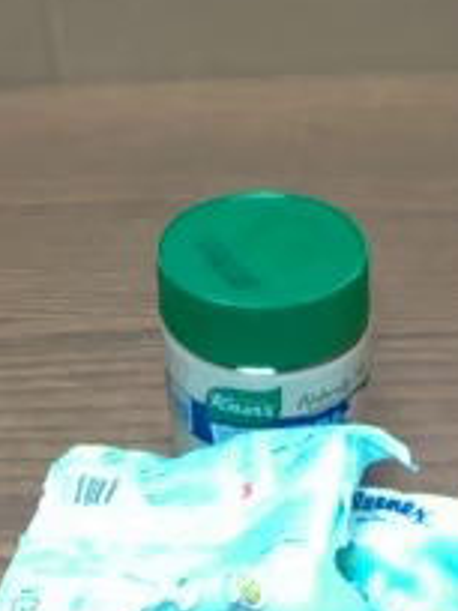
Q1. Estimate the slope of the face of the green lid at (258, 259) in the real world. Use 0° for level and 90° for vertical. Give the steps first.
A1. Normal (right, down, forward): x=-0.04, y=-0.77, z=-0.64
Up: x=-0.03, y=-0.80, z=-0.60
Result: 3°

